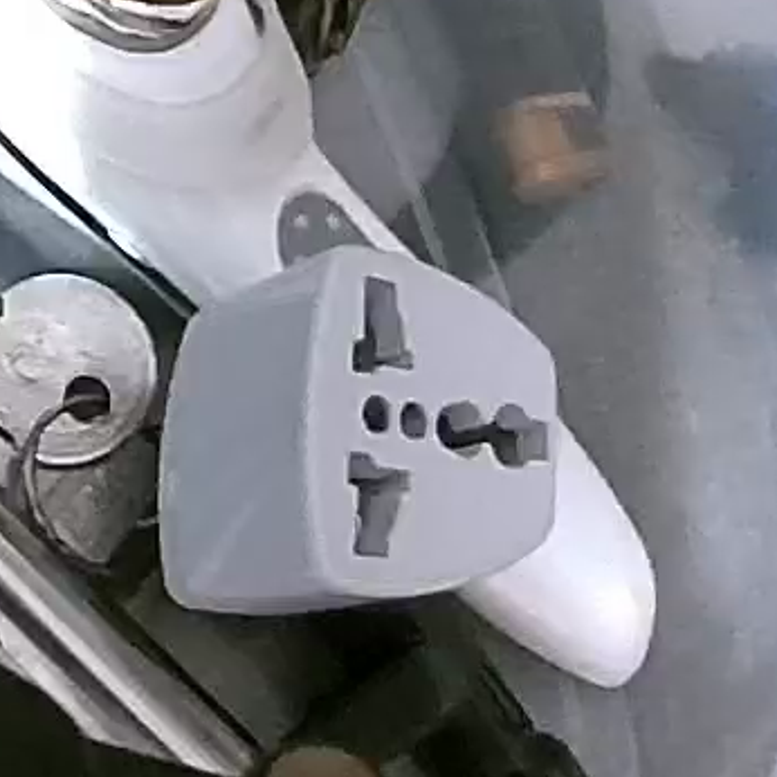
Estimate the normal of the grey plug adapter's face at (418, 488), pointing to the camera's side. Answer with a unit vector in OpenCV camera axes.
x=0.63, y=-0.19, z=-0.75
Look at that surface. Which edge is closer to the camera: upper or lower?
The lower edge.
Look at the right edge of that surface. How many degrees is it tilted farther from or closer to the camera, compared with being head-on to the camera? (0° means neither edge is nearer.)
Farther from the camera by 41°.
